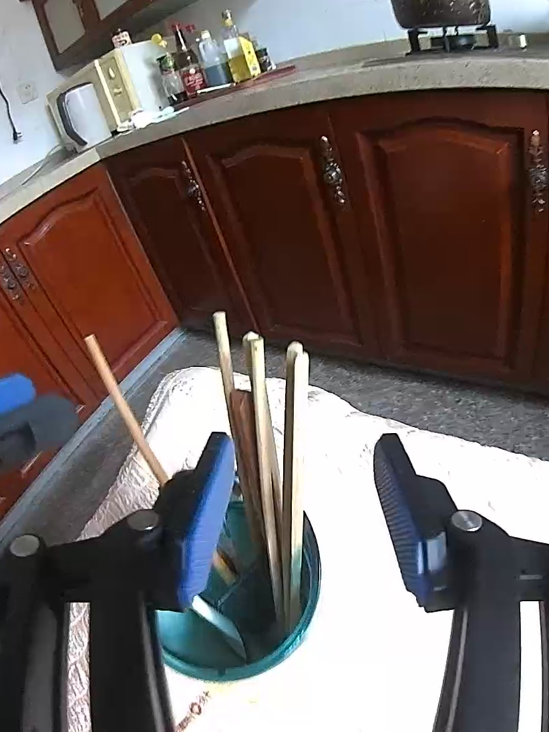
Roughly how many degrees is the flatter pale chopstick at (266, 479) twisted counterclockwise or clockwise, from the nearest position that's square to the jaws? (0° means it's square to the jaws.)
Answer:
CCW by 2 deg
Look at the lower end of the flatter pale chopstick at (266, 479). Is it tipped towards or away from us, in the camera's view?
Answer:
away
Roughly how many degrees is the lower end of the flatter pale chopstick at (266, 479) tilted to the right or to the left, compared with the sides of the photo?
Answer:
right by 5 deg
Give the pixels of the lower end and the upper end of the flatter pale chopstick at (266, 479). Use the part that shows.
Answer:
(281, 624) and (256, 332)
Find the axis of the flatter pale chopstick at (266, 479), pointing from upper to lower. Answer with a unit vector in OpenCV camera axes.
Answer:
[0.05, 0.93, 0.35]
